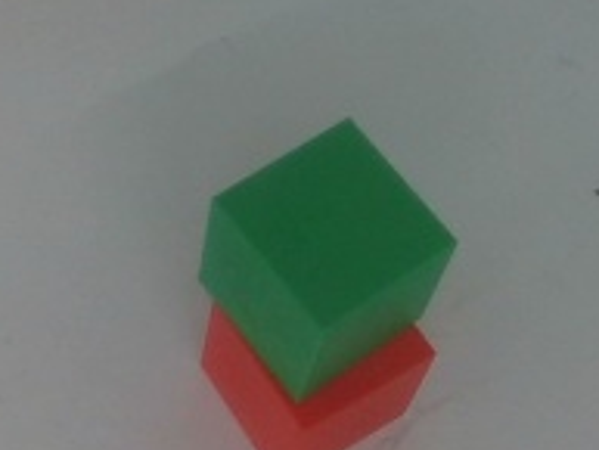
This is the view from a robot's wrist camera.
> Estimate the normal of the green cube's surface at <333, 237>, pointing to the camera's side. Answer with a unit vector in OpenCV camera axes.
(0.13, -0.42, -0.90)
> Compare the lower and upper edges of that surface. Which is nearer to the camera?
the lower edge
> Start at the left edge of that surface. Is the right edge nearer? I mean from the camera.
no
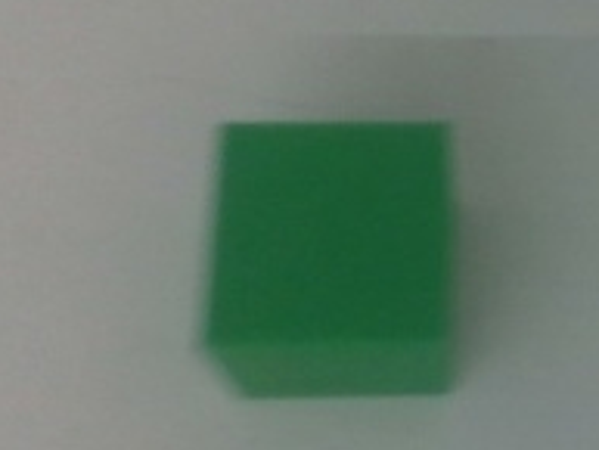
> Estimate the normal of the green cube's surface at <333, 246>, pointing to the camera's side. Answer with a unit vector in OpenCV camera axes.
(-0.13, -0.31, -0.94)
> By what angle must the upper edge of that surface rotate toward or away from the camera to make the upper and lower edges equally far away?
turn it toward the camera by 17 deg
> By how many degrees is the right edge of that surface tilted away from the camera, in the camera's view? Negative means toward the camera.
-7
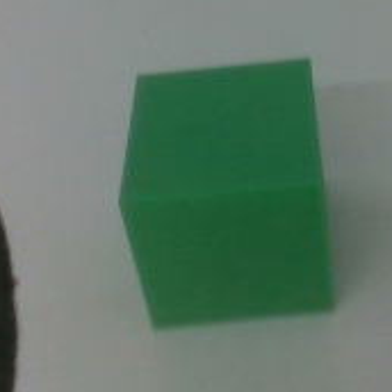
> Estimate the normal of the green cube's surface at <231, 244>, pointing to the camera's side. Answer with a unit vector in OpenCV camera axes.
(-0.02, 0.73, -0.69)
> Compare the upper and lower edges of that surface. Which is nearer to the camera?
the upper edge
